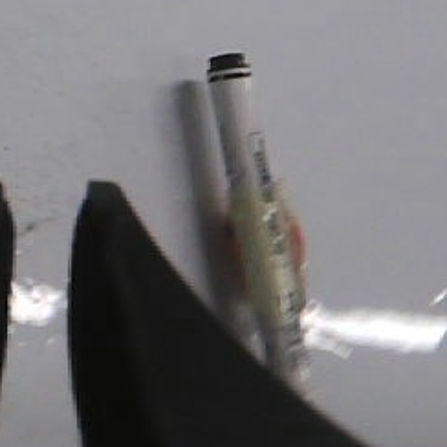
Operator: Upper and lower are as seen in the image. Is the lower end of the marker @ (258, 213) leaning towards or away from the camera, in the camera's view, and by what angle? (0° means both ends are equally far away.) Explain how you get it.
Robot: Ends: lower (297, 390); upper (224, 54)
Axis, upper to lower (right, down, forward): [0.18, 0.97, 0.18]
Result: 11 degrees away.
